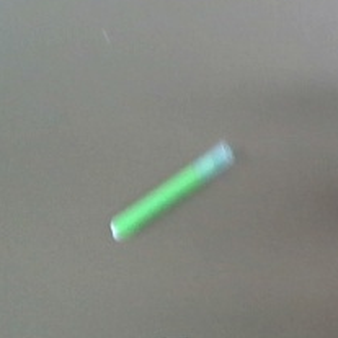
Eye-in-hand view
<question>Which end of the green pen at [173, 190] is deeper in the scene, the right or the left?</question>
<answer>left</answer>
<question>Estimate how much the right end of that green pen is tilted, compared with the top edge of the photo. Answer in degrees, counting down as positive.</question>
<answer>-35</answer>
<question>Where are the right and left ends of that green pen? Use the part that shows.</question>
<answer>[231, 149] and [110, 233]</answer>
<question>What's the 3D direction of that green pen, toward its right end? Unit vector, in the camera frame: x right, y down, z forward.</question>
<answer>(0.69, -0.52, -0.50)</answer>
